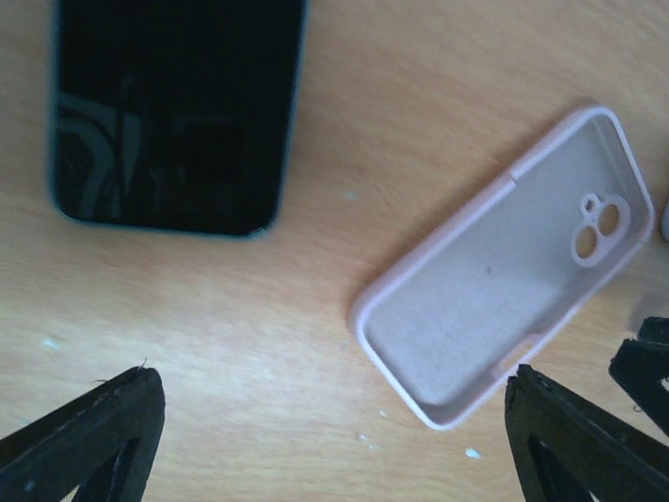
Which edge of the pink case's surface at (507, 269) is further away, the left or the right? right
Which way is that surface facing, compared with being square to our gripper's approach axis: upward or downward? up
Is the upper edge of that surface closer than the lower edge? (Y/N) Y
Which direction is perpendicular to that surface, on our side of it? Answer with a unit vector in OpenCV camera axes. x=0.33, y=0.20, z=-0.92
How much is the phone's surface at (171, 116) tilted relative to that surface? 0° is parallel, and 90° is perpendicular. 1°
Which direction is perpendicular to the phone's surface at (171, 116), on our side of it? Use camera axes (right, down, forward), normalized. x=0.31, y=0.19, z=-0.93
